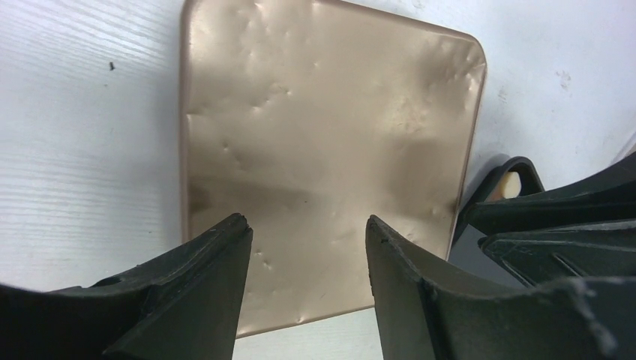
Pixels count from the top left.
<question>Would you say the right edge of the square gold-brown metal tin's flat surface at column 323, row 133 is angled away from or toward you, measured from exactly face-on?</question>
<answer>Away from me</answer>
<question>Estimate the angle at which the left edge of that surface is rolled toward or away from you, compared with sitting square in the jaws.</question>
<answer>26 degrees toward me</answer>
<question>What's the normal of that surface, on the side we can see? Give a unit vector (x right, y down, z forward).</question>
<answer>(0.43, 0.23, -0.87)</answer>
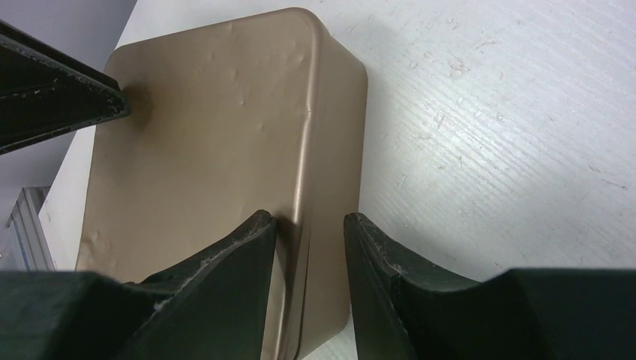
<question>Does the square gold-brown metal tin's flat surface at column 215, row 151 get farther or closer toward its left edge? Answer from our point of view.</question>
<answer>Farther</answer>
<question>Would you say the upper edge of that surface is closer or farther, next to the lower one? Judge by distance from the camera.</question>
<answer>Farther</answer>
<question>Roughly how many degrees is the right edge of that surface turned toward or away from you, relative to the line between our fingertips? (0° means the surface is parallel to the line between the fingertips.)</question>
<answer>30 degrees toward me</answer>
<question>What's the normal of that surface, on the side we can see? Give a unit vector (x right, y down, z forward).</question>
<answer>(-0.48, -0.08, -0.87)</answer>
